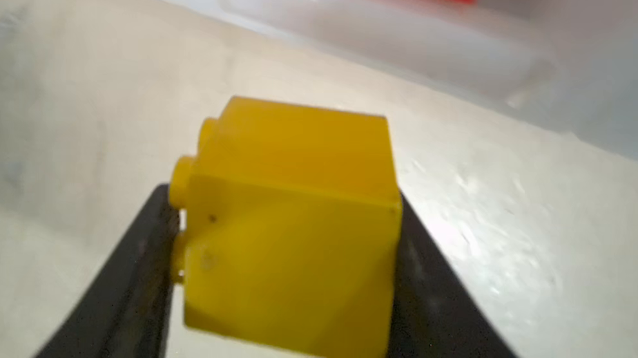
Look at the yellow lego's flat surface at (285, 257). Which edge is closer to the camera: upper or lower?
upper
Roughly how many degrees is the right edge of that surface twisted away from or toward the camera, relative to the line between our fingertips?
toward by 9 deg
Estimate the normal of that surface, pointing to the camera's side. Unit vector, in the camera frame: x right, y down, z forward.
x=-0.07, y=0.48, z=-0.87
